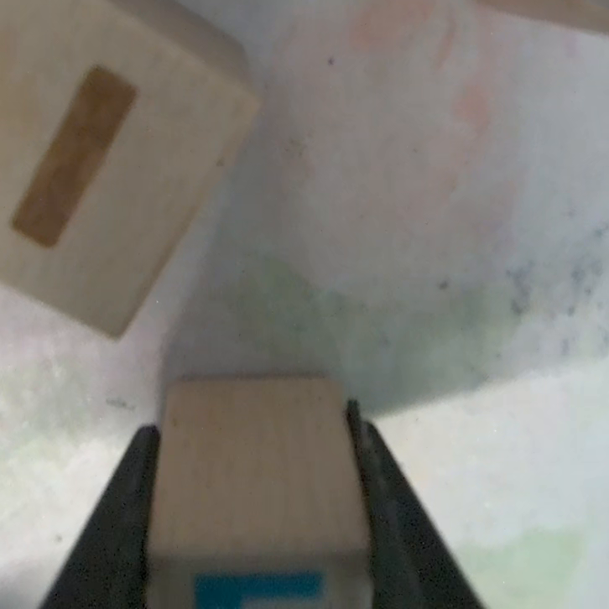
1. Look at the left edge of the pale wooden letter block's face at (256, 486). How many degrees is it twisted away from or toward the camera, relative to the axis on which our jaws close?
0°
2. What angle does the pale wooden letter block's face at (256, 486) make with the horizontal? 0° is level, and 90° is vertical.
87°
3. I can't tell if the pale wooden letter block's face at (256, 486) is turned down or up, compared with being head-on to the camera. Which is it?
up
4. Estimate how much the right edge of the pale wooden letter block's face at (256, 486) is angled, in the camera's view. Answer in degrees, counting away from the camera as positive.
1
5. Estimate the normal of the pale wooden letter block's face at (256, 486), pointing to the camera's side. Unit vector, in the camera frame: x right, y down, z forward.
[0.05, -0.86, -0.50]
